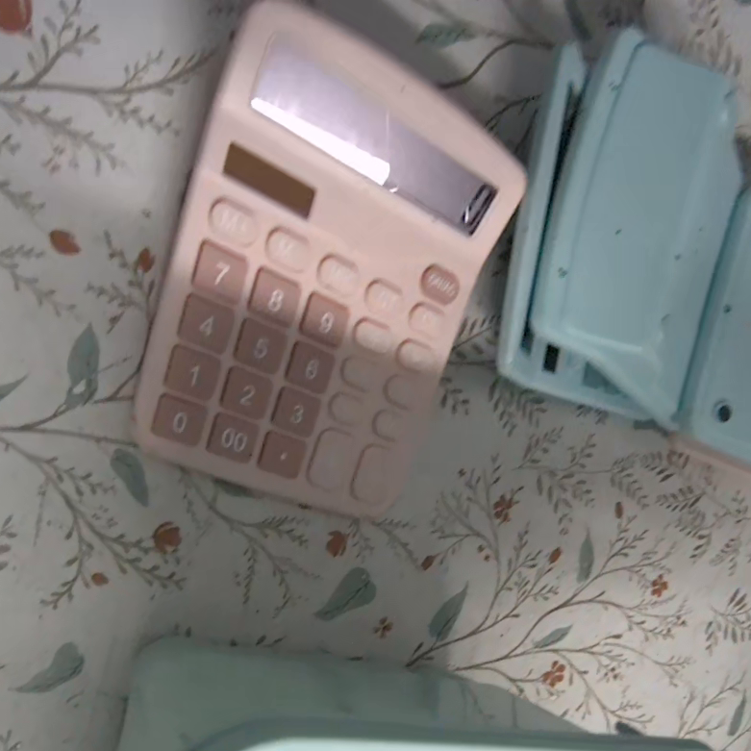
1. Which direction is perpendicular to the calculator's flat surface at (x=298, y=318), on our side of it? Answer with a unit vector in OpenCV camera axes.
[0.44, 0.13, -0.89]
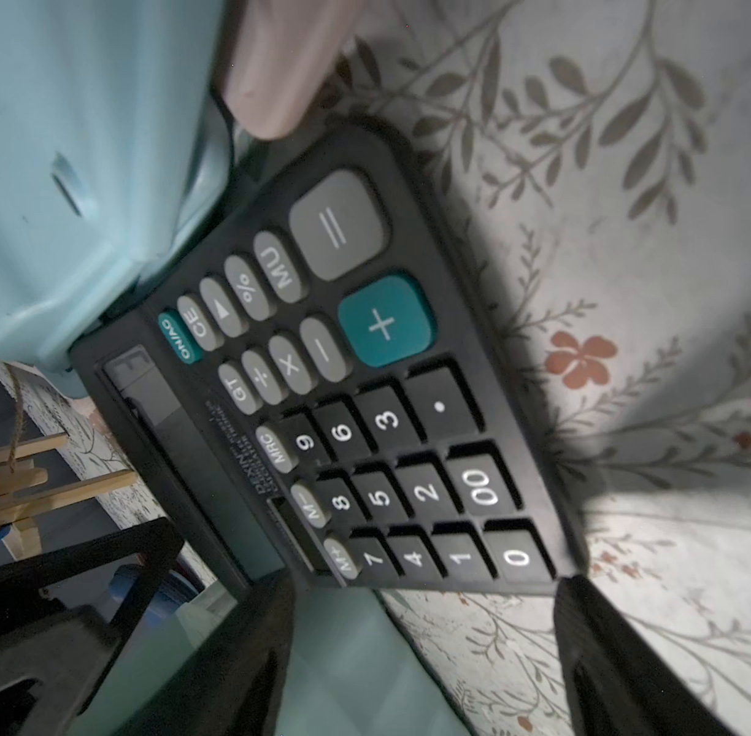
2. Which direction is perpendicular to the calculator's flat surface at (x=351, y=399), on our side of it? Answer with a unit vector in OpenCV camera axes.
[-0.52, 0.45, -0.73]
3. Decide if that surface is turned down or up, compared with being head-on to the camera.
Down.
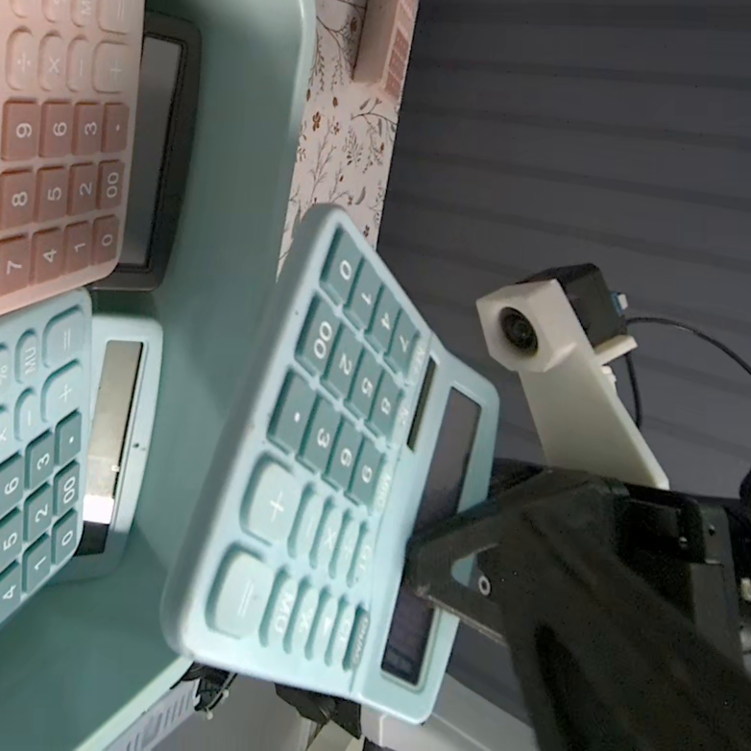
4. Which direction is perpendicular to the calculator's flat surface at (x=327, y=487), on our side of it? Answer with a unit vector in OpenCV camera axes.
[0.89, 0.18, -0.43]
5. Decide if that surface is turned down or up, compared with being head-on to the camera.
Down.
